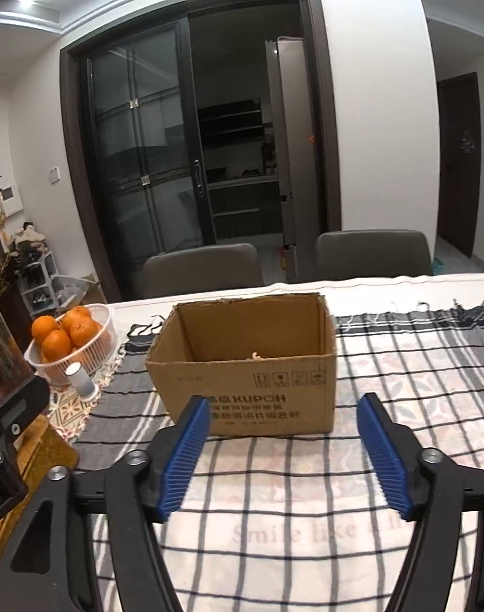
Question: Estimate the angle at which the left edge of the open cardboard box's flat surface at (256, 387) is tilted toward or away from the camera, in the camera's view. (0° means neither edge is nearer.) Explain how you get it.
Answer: Normal (right, down, forward): (-0.13, 0.51, -0.85)
Result: 7 degrees away

